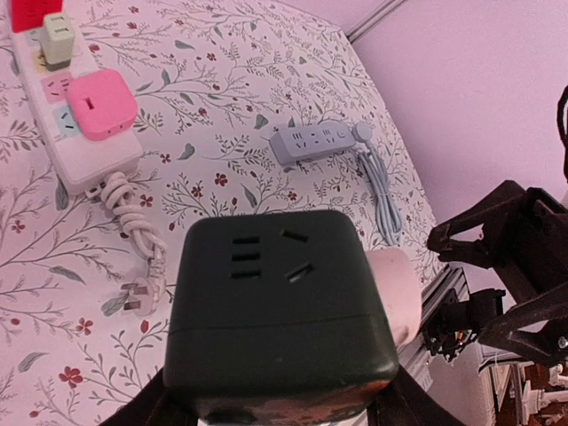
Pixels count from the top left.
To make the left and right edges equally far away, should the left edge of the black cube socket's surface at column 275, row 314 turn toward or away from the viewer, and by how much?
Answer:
Turn it toward the viewer by 2 degrees
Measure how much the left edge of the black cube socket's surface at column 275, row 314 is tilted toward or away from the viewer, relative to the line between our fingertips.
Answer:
Away by 1 degree
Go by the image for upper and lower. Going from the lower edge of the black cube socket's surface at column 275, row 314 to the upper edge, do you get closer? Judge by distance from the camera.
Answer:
No
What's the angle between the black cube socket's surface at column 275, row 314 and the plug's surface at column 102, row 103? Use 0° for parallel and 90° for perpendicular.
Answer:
45 degrees
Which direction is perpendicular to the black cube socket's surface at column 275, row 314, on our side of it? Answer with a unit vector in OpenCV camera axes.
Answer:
x=-0.01, y=-0.73, z=-0.68
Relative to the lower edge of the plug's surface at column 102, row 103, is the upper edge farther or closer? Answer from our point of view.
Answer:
Farther
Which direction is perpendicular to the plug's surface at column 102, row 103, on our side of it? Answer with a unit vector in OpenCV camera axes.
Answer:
x=0.55, y=-0.23, z=-0.81
